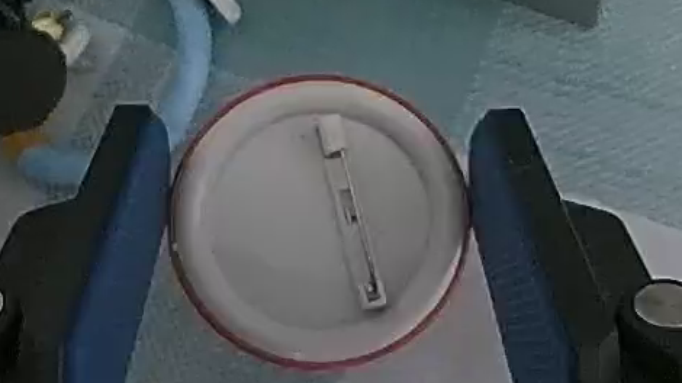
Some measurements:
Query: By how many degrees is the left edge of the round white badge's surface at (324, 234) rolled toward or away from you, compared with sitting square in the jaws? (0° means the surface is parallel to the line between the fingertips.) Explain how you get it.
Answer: Normal (right, down, forward): x=0.05, y=-0.12, z=-0.99
Line between the fingertips: x=1.00, y=0.00, z=0.02
Result: 2° toward
